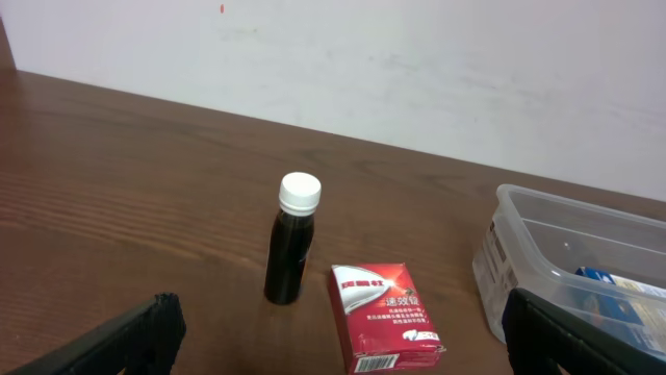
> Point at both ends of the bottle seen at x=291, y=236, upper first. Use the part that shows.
x=302, y=172 and x=280, y=304
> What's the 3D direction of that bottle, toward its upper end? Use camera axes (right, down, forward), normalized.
(0.20, -0.84, -0.51)
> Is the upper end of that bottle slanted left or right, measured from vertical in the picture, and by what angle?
10° right.
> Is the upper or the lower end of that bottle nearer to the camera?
Upper.
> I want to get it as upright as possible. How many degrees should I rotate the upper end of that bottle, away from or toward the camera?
Turn it 2° toward the camera.
